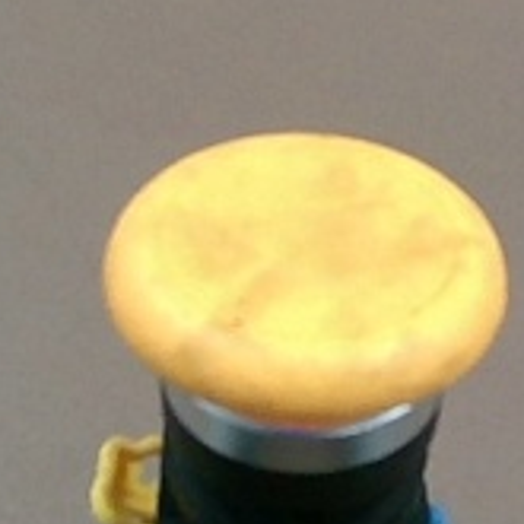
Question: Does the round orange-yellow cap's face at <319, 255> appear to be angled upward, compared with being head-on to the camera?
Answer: Yes

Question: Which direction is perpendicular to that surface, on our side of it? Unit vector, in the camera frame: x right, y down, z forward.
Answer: (-0.02, -0.74, -0.67)

